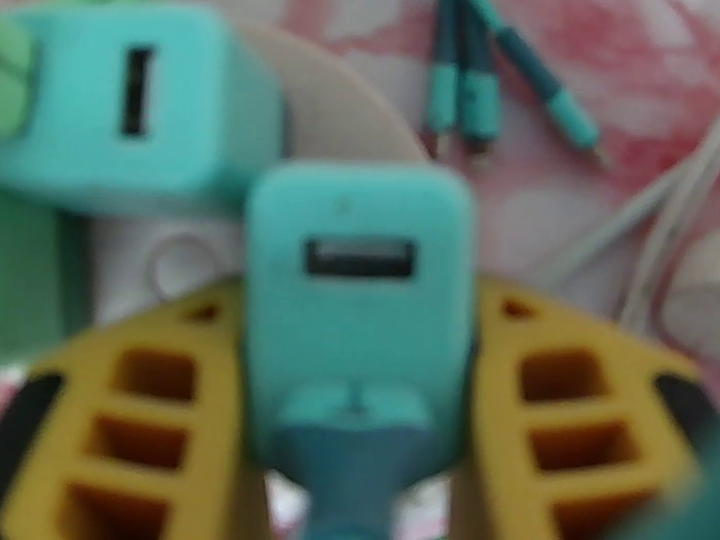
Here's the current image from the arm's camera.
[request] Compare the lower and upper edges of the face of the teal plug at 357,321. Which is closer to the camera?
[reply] upper
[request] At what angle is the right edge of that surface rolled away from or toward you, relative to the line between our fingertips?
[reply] toward by 1°
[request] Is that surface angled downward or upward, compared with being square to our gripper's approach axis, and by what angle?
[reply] up by 44°
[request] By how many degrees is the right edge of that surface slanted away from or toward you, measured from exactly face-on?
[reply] toward by 2°
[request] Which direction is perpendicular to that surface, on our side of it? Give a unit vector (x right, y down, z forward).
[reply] x=-0.04, y=0.13, z=-0.99
